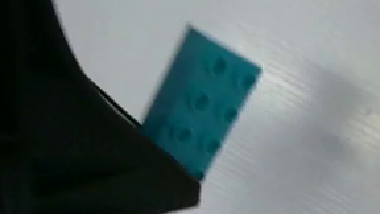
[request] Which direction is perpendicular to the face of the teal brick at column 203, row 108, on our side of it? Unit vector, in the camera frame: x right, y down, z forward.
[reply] [0.10, 0.07, -0.99]
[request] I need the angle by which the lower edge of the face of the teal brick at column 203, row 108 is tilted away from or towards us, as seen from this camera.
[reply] away by 4°
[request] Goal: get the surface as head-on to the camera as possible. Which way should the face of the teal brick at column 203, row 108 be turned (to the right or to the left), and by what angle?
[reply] turn it left by 7°
